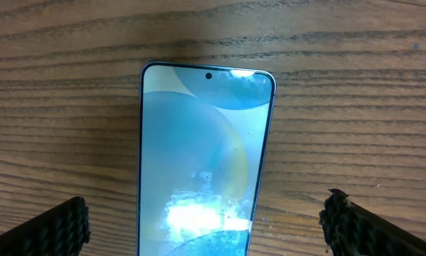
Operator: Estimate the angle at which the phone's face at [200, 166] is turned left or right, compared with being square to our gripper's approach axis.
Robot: left by 1 degree
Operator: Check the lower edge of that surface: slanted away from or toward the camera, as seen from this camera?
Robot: away
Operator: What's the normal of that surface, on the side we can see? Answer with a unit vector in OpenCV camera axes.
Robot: [0.03, 0.25, -0.97]
